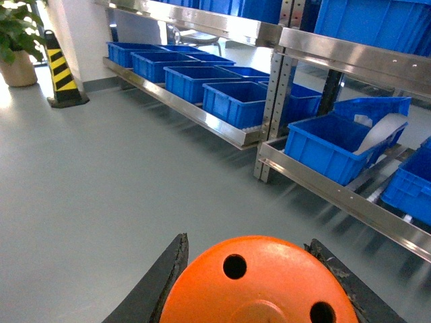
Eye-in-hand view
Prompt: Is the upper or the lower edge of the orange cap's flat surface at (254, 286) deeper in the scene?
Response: The upper edge

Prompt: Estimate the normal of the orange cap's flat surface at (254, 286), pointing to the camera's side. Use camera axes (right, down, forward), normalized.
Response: [-0.05, -0.63, -0.78]

